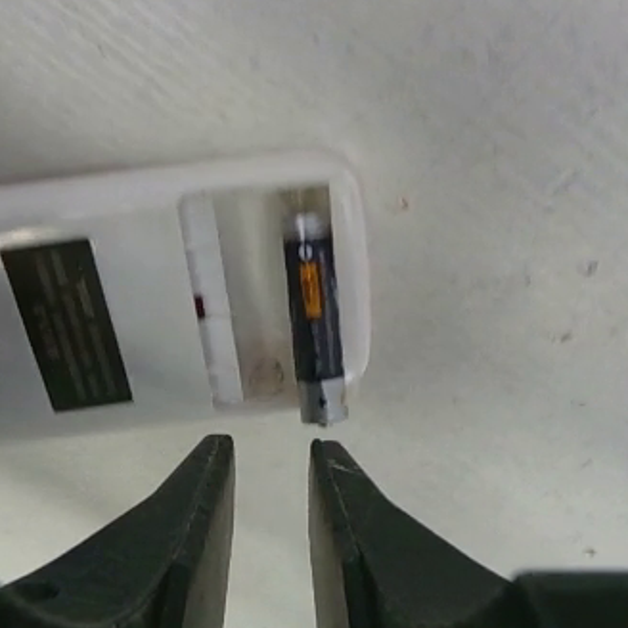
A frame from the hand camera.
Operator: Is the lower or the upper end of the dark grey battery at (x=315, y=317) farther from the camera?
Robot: lower
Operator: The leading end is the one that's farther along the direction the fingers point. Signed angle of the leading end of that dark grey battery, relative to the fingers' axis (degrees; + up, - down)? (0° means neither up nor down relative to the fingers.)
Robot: 61
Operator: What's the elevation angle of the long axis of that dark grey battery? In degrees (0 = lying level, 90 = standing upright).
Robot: 13°
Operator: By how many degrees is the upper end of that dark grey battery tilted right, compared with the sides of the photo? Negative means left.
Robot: -5
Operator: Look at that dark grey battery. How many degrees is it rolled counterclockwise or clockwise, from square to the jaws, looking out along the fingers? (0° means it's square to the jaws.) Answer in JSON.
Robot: {"direction": "counterclockwise", "degrees": 7}
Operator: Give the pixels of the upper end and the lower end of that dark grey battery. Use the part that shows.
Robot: (x=306, y=207) and (x=324, y=426)
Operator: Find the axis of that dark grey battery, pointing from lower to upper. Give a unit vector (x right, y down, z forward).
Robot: (-0.08, -0.95, -0.30)
